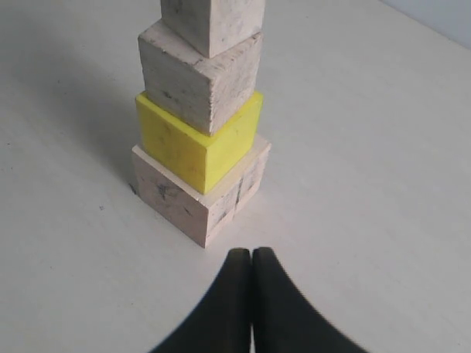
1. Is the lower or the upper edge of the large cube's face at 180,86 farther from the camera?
The lower edge.
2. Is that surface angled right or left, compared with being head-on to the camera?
Left.
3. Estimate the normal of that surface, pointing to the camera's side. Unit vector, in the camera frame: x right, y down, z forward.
(-0.56, 0.66, -0.50)
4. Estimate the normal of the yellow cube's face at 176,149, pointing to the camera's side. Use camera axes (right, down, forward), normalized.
(-0.59, 0.64, -0.49)
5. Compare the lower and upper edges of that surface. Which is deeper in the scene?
The lower edge.
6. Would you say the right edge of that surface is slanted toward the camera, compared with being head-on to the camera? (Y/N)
Y
